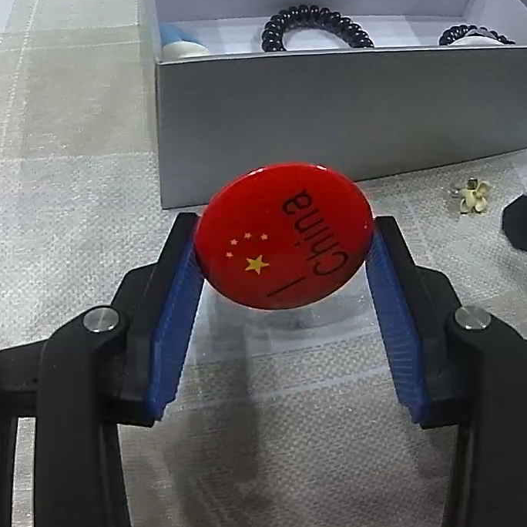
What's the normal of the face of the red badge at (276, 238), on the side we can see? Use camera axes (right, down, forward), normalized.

(0.13, 0.62, -0.78)

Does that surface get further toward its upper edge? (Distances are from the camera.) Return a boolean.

false

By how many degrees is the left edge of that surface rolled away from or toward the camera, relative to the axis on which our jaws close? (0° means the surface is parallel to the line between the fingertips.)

9° toward

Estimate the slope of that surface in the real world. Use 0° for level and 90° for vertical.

62°

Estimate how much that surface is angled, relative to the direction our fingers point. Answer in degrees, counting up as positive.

-5

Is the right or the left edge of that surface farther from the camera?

right

